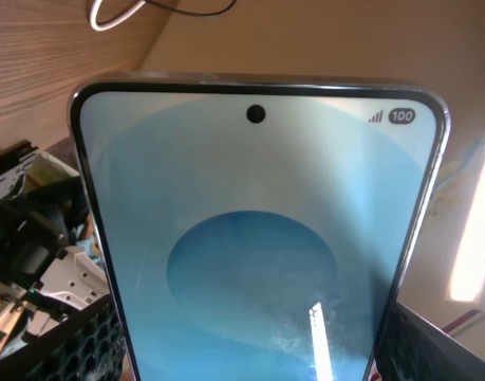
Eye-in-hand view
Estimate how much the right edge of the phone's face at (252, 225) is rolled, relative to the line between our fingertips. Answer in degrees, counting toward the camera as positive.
2
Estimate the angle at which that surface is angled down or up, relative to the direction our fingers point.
0°.
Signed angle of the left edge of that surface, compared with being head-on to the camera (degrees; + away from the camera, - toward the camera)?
2
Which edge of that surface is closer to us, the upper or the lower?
Upper.
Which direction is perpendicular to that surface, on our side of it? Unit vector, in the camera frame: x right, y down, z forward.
x=-0.06, y=0.44, z=-0.90
